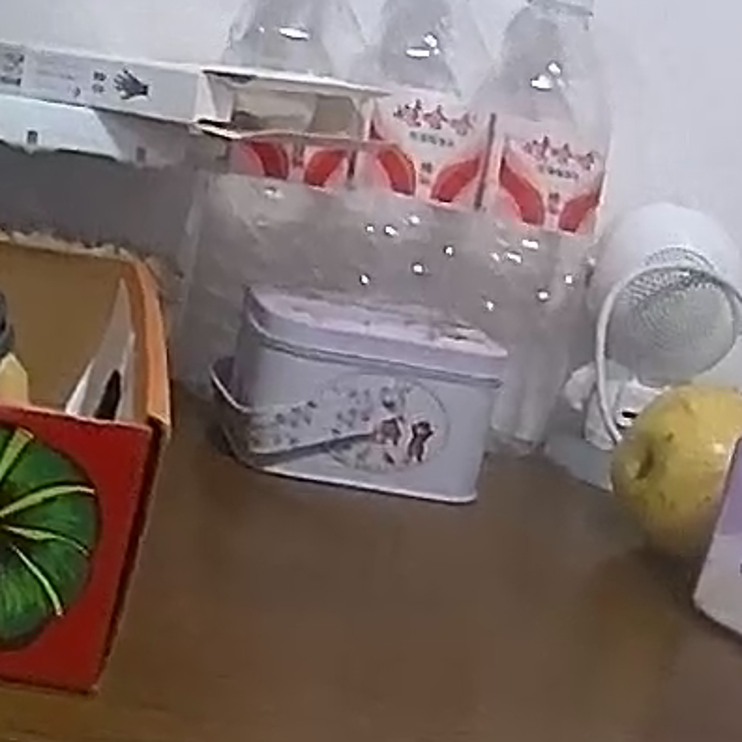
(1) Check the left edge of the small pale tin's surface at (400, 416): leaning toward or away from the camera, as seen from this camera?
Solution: Toward.
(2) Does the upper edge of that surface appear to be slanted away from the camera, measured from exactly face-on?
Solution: No.
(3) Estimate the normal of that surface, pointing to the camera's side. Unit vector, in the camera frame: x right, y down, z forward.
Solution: (0.27, 0.19, -0.94)
